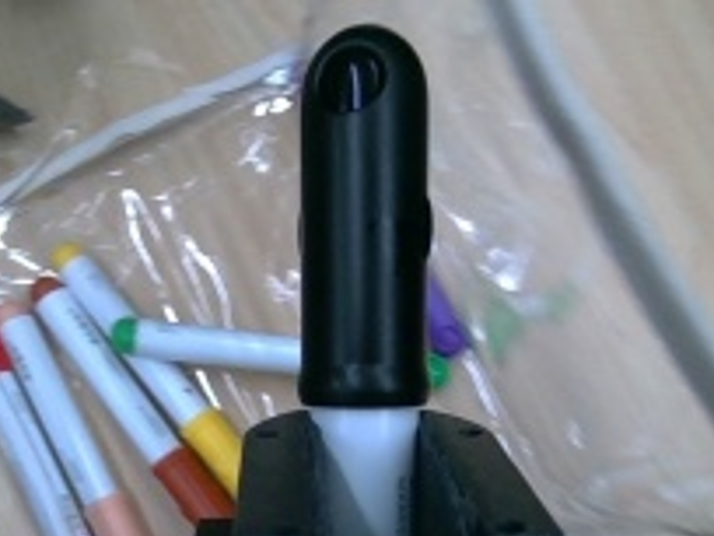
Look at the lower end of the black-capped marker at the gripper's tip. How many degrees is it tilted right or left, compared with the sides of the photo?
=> 0°.
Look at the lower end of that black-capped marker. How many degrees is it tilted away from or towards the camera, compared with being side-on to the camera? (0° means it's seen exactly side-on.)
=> 10° towards.
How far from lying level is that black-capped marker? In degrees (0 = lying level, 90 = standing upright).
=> 11°.
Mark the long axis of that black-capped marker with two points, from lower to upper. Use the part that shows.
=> 365,408 and 365,25
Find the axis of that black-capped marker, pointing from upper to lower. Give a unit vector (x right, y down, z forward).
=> x=0.01, y=0.99, z=-0.11
